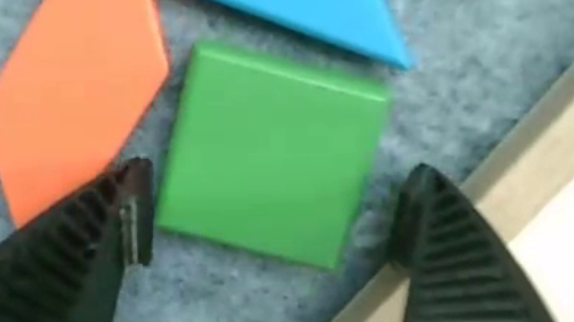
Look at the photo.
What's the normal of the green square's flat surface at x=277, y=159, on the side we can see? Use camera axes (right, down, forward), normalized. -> (0.07, 0.35, -0.93)
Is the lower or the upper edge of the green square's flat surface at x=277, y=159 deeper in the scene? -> The lower edge.
